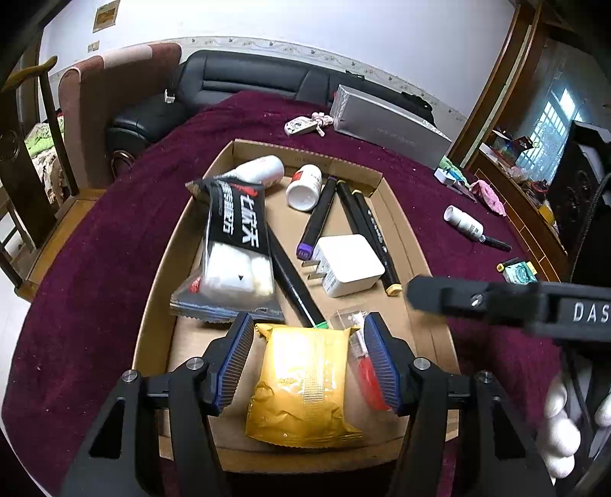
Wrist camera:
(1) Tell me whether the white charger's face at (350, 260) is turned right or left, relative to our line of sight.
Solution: right
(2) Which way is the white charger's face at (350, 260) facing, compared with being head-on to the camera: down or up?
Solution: up
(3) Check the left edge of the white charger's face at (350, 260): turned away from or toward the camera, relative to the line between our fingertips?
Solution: toward
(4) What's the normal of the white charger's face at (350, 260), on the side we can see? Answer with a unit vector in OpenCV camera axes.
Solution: x=0.30, y=-0.63, z=-0.72
